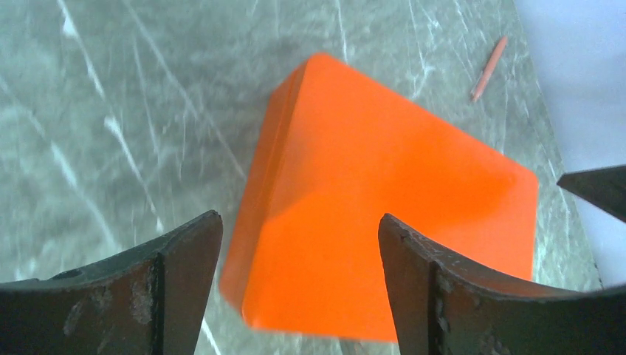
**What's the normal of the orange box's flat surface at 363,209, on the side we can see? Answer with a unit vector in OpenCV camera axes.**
[0.47, -0.05, -0.88]

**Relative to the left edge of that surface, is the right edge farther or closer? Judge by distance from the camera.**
farther

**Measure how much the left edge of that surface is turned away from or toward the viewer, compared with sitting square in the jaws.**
28 degrees toward

